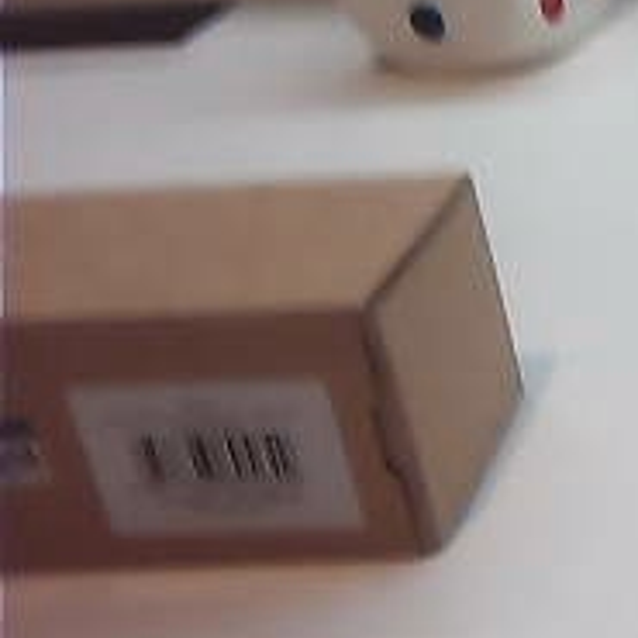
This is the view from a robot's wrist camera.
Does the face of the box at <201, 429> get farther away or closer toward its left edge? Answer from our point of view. farther away
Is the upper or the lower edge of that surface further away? lower
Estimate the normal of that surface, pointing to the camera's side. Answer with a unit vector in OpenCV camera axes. [-0.40, 0.49, -0.78]
